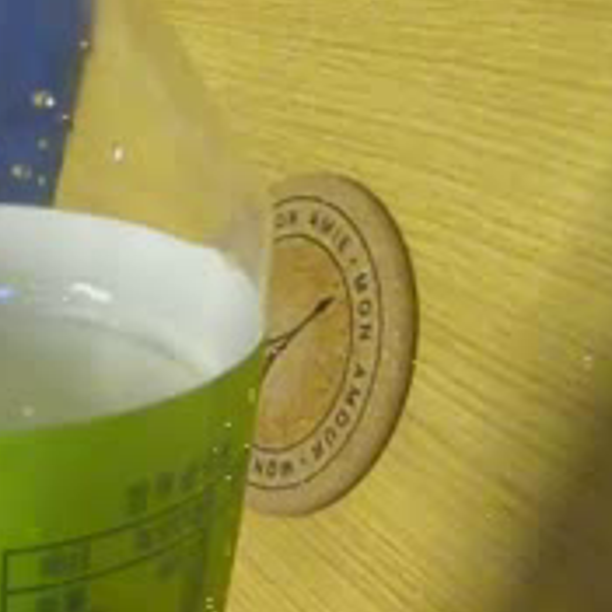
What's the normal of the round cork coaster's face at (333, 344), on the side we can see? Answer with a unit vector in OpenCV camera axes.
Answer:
x=-0.80, y=-0.09, z=-0.59
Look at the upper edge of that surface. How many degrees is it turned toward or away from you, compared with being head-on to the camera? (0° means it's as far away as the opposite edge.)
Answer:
away by 7 degrees
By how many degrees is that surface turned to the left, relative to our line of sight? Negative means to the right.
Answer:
52
